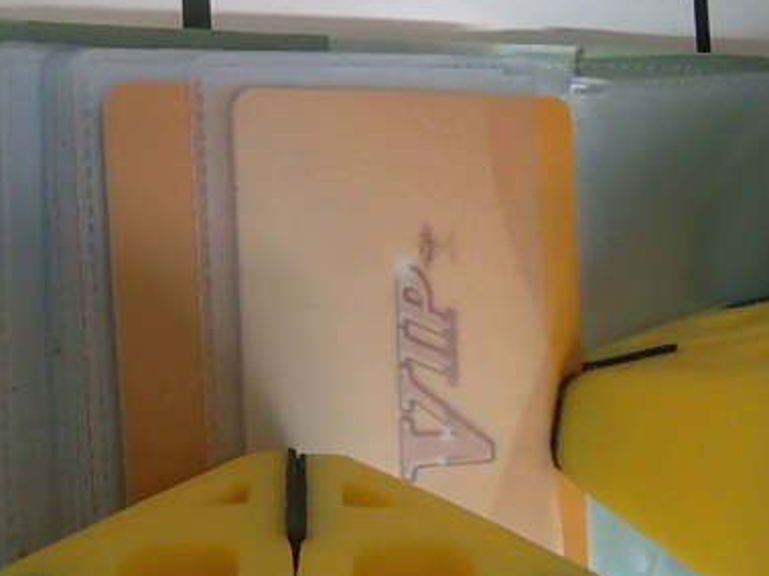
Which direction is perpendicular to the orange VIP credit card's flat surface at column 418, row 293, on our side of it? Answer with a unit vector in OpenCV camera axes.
(0.50, 0.06, -0.86)

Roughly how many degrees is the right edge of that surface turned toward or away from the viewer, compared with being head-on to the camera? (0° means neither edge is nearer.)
Away from the viewer by 33°

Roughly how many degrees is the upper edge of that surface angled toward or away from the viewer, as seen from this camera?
Toward the viewer by 5°

